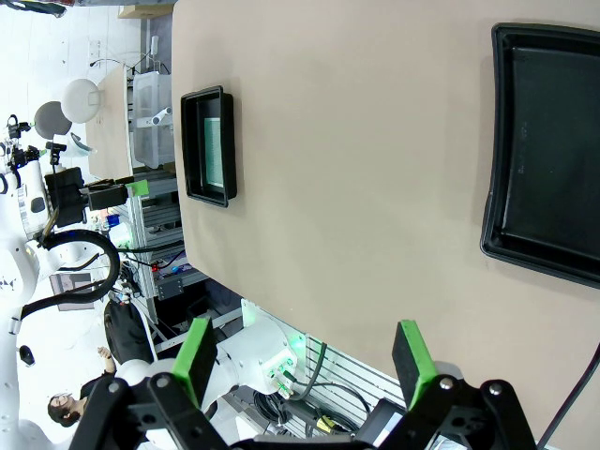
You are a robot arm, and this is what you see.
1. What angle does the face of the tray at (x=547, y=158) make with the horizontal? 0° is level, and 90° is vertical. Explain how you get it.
Normal (right, down, forward): x=-0.69, y=0.21, z=-0.69
Up: x=-0.71, y=0.22, z=-0.67
Result: 1°.
